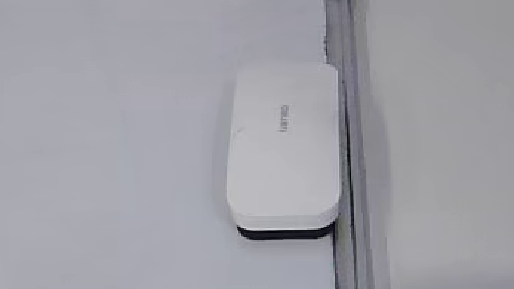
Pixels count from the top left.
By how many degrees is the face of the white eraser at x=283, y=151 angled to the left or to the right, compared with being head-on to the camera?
left by 6 degrees

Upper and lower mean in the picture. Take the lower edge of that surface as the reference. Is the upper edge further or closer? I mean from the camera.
further

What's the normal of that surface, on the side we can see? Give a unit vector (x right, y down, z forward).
(-0.10, -0.72, -0.68)

